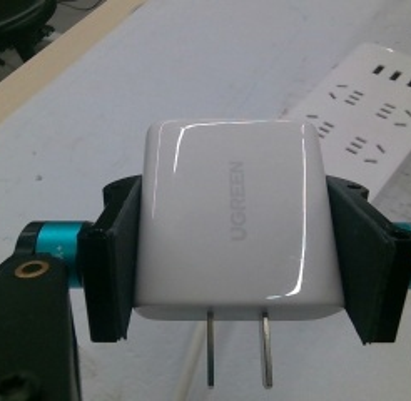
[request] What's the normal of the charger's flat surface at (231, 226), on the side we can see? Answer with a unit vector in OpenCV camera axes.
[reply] x=-0.03, y=-0.40, z=-0.92
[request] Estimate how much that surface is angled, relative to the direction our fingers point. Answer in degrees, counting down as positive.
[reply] -41
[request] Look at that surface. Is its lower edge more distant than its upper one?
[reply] No.
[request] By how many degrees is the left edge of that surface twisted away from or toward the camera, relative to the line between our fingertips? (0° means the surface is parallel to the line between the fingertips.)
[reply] 3 degrees away from the camera.
